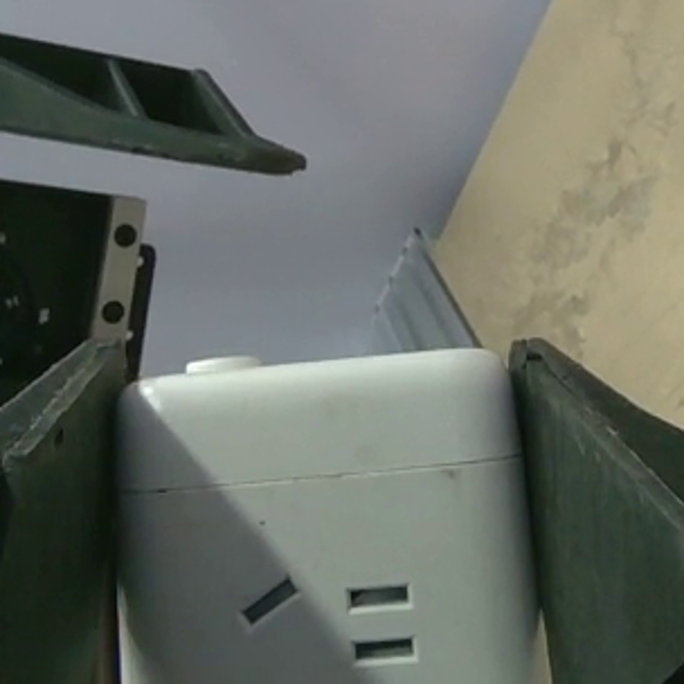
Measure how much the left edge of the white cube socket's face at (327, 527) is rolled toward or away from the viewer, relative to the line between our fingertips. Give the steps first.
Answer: Normal (right, down, forward): [-0.03, 0.08, -1.00]
Line between the fingertips: [1.00, 0.00, 0.01]
Result: away from the viewer by 2°
